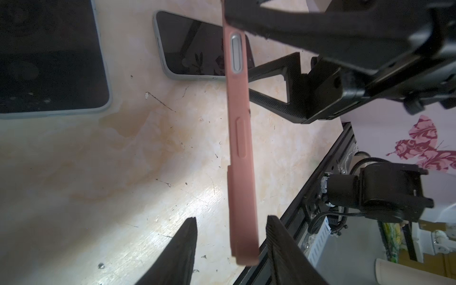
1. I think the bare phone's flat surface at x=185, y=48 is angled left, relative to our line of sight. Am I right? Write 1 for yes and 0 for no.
0
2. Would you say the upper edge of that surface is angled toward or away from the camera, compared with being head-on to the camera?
away
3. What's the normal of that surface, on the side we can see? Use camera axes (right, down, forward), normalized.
x=0.60, y=-0.13, z=-0.79
